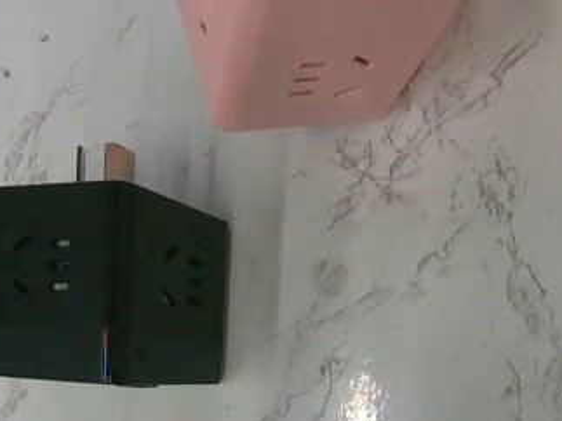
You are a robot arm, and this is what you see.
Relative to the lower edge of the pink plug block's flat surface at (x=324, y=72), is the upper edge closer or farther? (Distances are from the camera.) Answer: closer
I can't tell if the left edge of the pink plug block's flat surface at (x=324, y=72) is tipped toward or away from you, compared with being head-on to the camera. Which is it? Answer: toward me
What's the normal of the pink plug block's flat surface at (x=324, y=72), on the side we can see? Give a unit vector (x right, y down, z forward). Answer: (0.25, 0.90, -0.35)
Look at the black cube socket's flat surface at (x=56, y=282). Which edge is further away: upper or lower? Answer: the upper edge
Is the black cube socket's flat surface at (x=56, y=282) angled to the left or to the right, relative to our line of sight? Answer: to the left
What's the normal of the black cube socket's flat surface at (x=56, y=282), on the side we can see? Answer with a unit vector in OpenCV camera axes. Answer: (-0.45, -0.23, -0.86)
